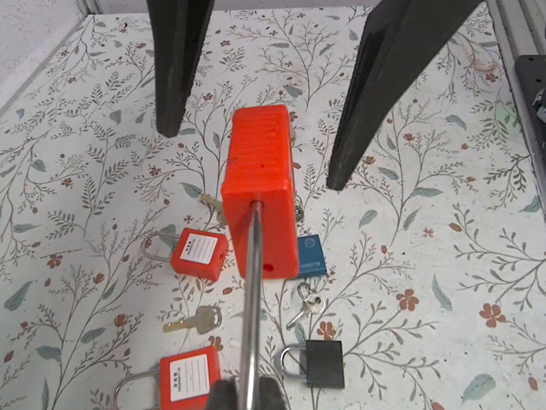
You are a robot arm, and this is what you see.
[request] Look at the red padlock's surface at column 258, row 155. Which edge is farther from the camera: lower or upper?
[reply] the upper edge
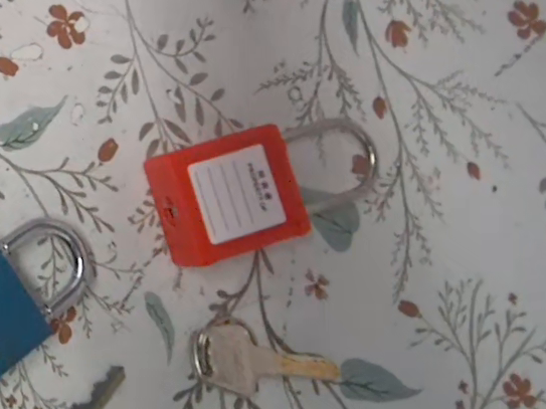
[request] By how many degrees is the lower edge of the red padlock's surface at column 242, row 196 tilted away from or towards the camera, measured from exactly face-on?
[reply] towards the camera by 4 deg
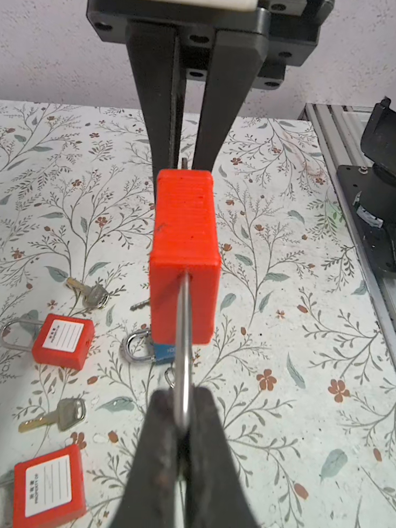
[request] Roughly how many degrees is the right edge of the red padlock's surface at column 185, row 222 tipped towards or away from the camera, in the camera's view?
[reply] away from the camera by 1 deg
